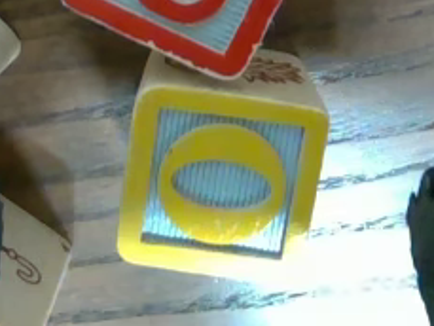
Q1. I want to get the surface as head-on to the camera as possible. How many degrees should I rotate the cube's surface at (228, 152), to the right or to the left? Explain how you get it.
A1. Normal (right, down, forward): (0.01, 0.45, -0.89)
Result: turn it 2 degrees to the left

